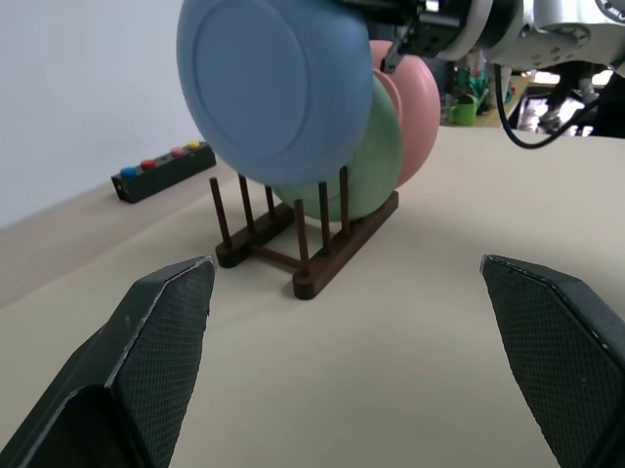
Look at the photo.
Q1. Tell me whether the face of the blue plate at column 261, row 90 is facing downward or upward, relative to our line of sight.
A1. downward

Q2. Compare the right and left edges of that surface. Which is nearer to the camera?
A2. the right edge

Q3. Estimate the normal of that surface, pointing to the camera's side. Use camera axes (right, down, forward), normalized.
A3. (-0.51, 0.52, -0.69)

